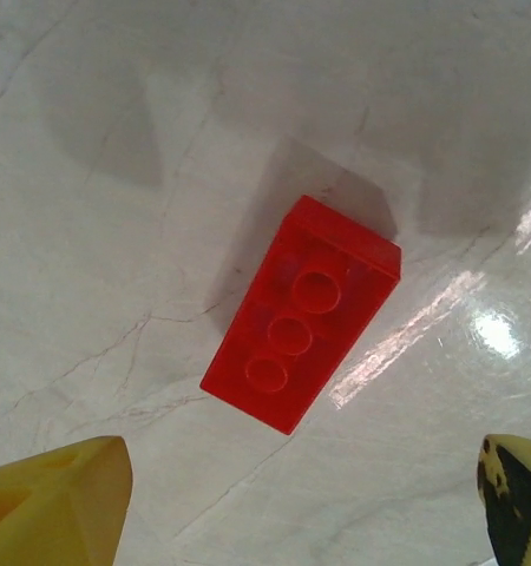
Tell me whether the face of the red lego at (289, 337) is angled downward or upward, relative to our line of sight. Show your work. Normal (right, down, forward): x=-0.26, y=0.40, z=-0.88
Result: Down
